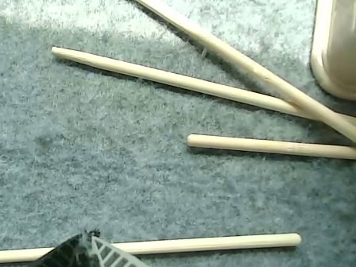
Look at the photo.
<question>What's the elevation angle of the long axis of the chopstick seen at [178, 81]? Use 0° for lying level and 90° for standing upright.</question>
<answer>1°.</answer>
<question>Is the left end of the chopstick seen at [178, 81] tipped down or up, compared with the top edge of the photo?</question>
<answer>Up.</answer>
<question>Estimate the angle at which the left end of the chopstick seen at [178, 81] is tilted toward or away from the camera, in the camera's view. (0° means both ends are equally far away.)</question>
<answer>0°.</answer>
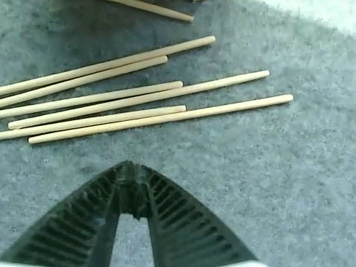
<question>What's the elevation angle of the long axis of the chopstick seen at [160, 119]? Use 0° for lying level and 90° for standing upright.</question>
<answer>0°.</answer>
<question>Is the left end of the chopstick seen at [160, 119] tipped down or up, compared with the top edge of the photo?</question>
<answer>Down.</answer>
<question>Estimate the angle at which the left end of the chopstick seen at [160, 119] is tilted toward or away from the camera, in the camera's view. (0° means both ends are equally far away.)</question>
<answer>Toward the camera by 3°.</answer>
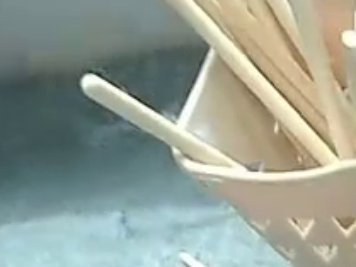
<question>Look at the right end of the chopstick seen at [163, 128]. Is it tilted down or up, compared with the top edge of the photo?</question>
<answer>Down.</answer>
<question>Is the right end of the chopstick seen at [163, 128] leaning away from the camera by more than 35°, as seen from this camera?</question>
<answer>No.</answer>
